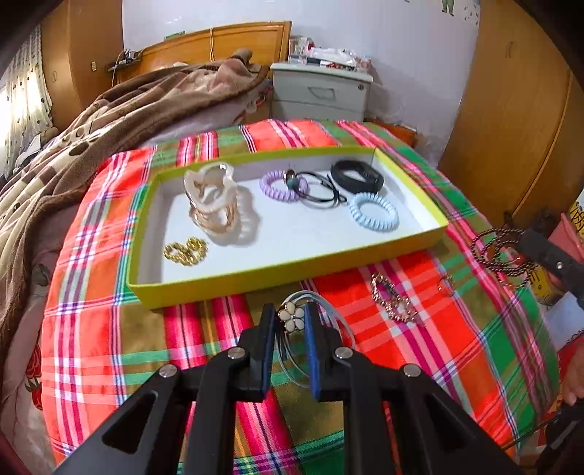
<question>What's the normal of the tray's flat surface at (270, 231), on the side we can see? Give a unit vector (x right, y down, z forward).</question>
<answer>x=0.07, y=-0.66, z=-0.75</answer>
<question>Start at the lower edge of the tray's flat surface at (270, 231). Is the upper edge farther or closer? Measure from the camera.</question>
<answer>farther</answer>
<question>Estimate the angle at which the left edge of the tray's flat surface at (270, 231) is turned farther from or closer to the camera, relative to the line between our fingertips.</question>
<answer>2° closer to the camera</answer>
